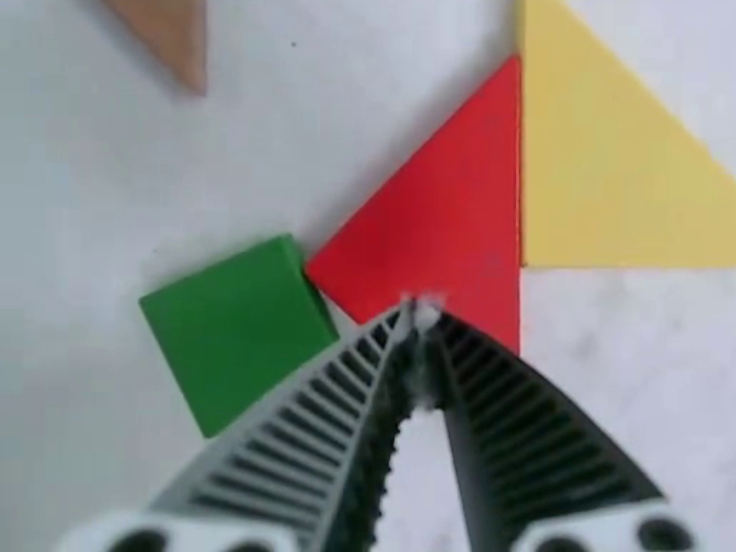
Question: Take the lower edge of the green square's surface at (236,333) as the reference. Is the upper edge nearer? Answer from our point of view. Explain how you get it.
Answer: Normal (right, down, forward): x=-0.13, y=0.20, z=-0.97
Result: yes

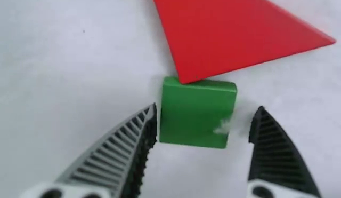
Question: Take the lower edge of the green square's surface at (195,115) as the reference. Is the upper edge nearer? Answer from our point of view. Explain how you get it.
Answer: Normal (right, down, forward): x=-0.04, y=0.49, z=-0.87
Result: yes

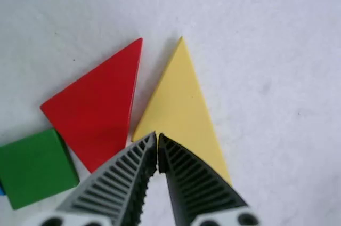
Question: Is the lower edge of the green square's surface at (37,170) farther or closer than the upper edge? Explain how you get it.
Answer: Normal (right, down, forward): x=0.11, y=0.13, z=-0.98
Result: farther

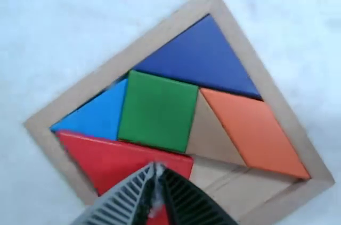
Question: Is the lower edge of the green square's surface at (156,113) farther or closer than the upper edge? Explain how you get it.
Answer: Normal (right, down, forward): x=0.03, y=0.16, z=-0.99
Result: farther

